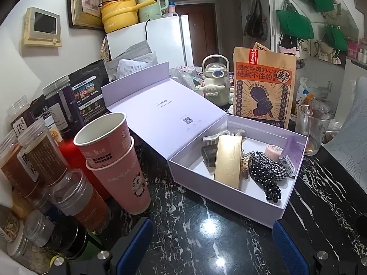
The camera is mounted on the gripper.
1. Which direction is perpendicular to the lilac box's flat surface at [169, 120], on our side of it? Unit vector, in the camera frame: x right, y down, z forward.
[0.16, -0.65, -0.74]
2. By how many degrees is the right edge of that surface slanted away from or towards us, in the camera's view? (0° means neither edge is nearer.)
away by 9 deg
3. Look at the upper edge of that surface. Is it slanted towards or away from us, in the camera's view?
away
